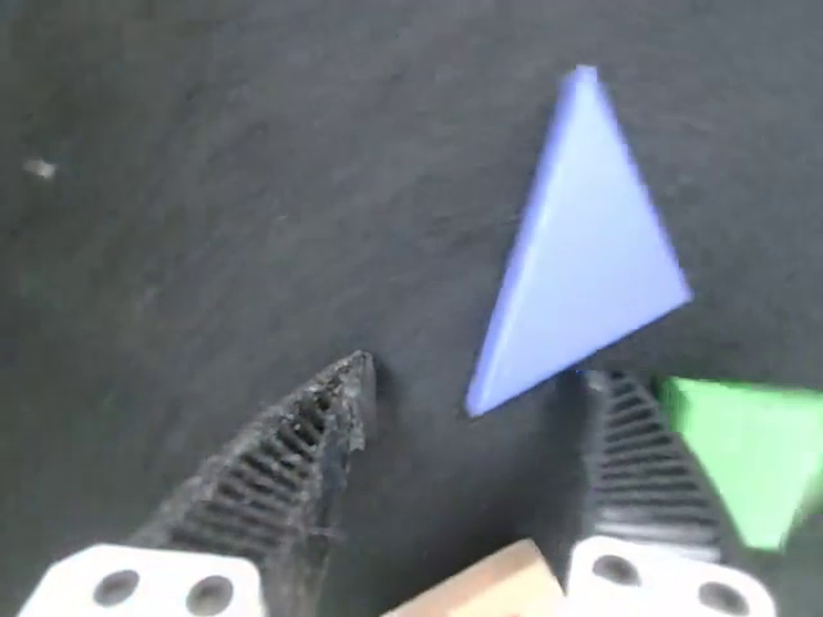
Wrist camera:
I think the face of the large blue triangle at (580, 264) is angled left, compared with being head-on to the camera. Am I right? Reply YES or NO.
NO
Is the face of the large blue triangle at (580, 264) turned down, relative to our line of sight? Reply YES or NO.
YES
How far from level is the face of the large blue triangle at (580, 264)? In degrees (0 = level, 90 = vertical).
2°.
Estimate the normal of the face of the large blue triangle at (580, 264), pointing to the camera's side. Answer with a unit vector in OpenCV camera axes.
(0.16, 0.21, -0.96)
